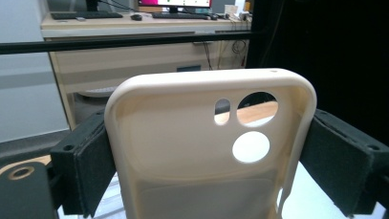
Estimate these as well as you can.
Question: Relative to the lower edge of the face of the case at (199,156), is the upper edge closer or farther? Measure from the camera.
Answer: Closer.

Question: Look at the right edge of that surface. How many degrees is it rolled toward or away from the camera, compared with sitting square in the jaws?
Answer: Away by 6°.

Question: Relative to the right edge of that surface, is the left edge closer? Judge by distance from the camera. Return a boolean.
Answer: True

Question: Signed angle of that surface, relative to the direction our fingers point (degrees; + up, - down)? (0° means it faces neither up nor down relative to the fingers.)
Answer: -5

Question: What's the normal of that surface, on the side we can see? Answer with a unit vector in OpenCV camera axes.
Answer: x=0.13, y=0.40, z=-0.91

